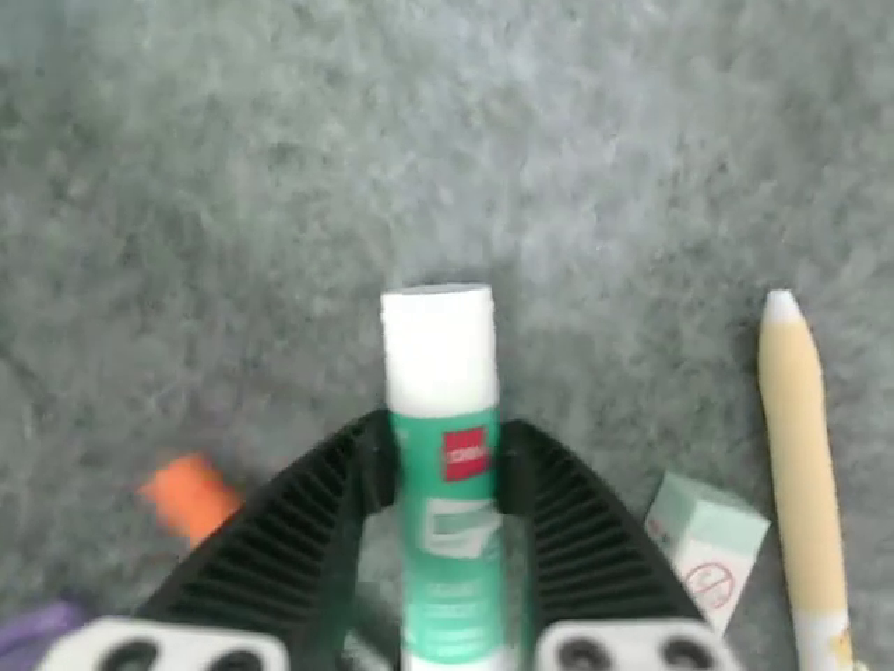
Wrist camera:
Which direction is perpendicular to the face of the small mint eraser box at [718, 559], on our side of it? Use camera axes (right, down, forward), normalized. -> x=0.04, y=0.11, z=-0.99
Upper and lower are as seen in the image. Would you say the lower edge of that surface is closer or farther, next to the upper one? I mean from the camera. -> farther
